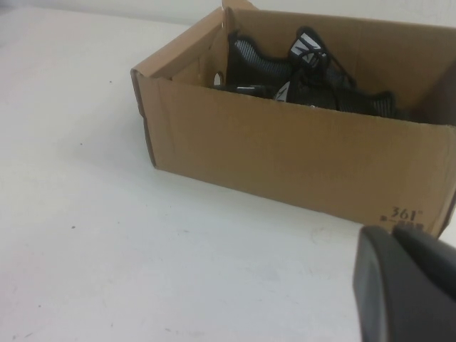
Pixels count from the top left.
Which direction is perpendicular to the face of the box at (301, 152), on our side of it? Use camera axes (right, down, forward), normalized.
(-0.45, 0.61, -0.65)
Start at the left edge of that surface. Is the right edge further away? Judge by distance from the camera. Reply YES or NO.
NO
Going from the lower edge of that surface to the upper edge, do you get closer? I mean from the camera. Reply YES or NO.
YES
